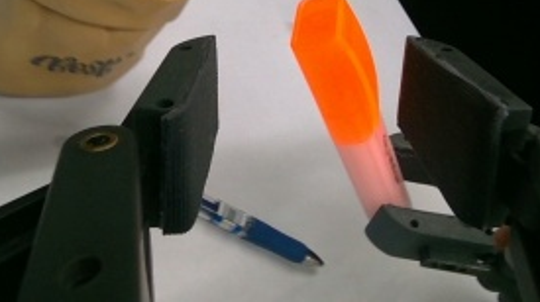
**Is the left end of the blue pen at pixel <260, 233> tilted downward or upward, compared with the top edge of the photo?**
Up

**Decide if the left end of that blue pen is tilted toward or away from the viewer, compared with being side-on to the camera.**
Toward

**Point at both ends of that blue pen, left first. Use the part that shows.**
<200, 203> and <322, 264>

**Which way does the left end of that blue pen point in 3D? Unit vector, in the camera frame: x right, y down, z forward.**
[-0.75, -0.45, -0.49]

